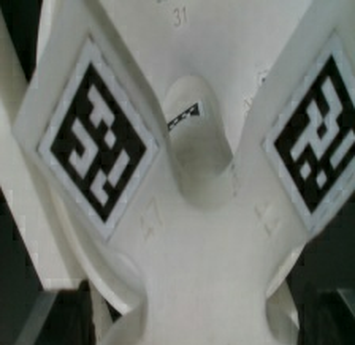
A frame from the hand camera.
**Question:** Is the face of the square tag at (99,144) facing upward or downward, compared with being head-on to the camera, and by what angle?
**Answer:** 18 degrees down

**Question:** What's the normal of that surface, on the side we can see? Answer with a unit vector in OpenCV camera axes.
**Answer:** (-0.01, 0.35, -0.94)

